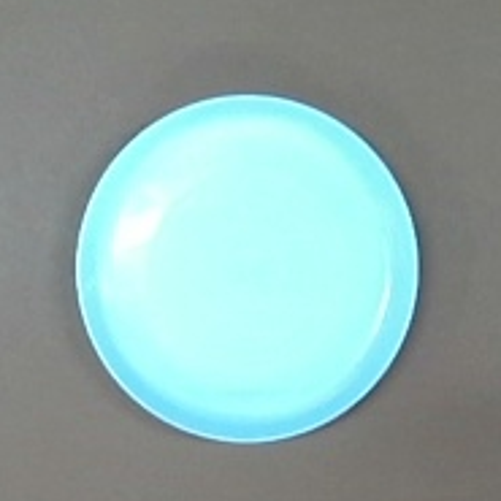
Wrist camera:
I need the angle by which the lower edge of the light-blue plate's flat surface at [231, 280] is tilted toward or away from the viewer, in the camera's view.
1 degree toward.
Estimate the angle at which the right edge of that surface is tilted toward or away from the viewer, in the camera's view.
2 degrees toward.
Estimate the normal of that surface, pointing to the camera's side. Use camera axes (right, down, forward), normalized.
x=-0.01, y=-0.04, z=-1.00
